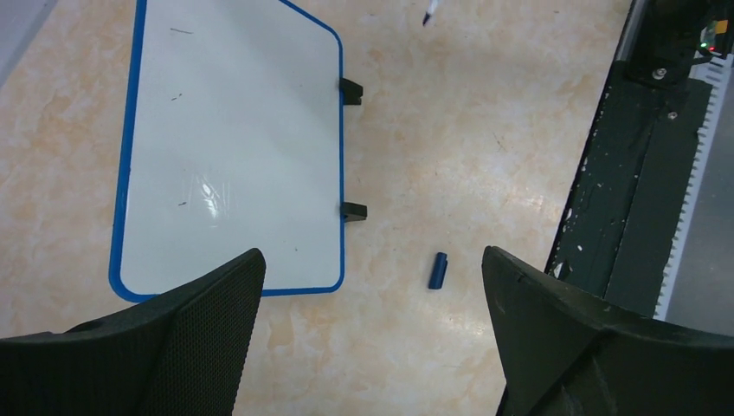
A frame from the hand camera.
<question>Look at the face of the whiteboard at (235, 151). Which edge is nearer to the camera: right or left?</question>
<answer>Left</answer>
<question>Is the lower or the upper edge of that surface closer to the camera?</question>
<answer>Lower</answer>
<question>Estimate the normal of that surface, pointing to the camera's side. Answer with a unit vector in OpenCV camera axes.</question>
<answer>x=0.74, y=-0.14, z=-0.66</answer>
